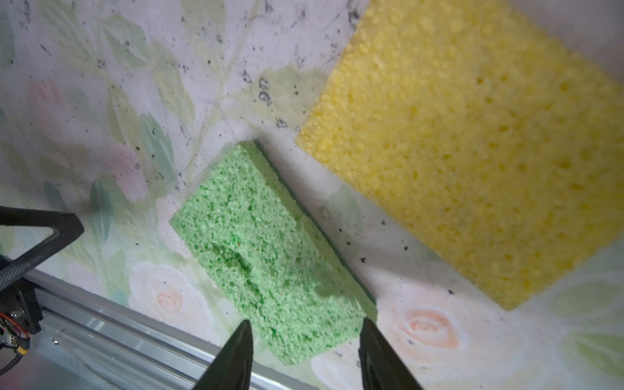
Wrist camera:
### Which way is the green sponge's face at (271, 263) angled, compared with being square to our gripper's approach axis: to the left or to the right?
Left.

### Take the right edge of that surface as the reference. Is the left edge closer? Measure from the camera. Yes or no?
No.

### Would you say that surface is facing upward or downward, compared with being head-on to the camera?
Down.

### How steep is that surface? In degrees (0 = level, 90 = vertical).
2 degrees.

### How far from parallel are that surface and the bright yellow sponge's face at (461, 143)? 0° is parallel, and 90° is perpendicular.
3 degrees.

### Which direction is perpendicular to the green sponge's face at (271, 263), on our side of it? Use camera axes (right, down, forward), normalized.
(-0.26, 0.23, -0.94)

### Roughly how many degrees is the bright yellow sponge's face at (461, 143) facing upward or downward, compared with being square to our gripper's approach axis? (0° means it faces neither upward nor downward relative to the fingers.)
Up by 8 degrees.

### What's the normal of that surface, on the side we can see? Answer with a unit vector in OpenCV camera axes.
(-0.27, 0.26, -0.93)

